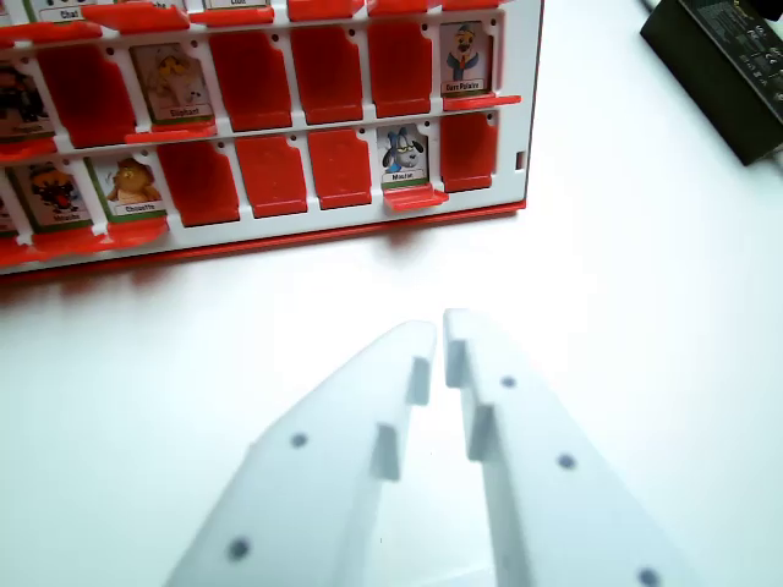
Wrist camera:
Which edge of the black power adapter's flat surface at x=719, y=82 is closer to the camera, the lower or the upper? the upper edge
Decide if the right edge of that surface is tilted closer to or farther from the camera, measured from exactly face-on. closer
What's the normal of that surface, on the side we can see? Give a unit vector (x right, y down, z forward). (-0.89, 0.39, -0.24)
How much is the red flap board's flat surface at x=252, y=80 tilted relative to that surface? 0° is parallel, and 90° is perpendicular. 76 degrees
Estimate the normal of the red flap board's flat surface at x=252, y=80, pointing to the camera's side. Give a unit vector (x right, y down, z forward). (0.17, 0.48, -0.86)
